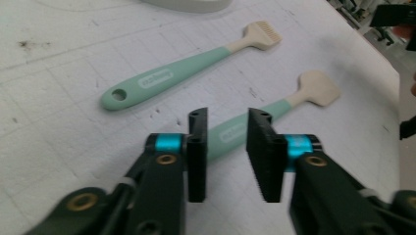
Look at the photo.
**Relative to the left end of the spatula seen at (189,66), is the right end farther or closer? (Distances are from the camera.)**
farther

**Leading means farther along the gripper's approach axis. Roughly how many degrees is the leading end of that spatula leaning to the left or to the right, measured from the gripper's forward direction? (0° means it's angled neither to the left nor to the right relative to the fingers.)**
38° to the right

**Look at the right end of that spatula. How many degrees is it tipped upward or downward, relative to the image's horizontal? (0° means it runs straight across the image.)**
25° upward

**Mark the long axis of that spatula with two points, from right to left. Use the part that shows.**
(276,26) and (103,106)

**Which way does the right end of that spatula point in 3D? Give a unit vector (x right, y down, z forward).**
x=0.60, y=-0.47, z=0.65

